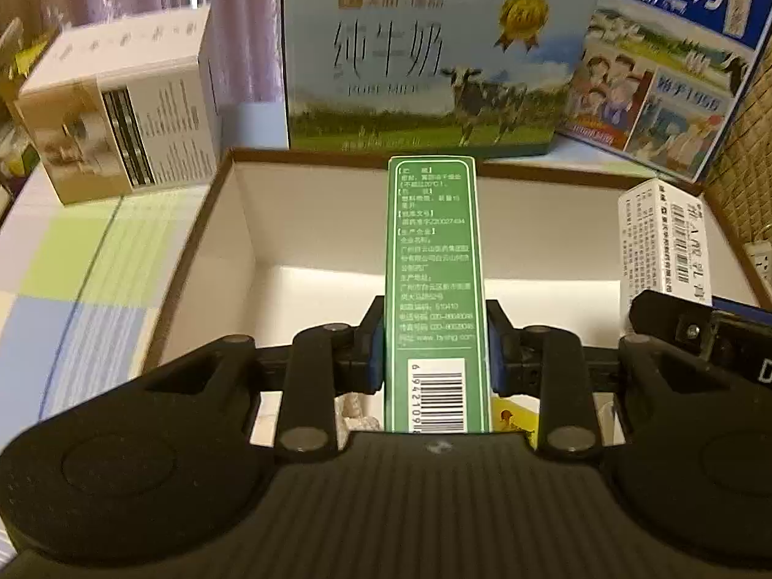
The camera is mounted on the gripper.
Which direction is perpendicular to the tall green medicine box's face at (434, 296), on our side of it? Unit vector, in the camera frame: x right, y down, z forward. x=-0.07, y=-0.32, z=-0.95
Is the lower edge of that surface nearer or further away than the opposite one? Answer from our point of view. Nearer
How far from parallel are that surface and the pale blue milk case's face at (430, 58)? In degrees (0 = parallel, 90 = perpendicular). 75°
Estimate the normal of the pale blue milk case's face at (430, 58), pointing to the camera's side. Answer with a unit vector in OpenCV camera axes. x=0.19, y=0.80, z=-0.56
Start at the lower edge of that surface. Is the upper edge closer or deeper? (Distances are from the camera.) Closer
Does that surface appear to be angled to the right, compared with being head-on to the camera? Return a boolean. True
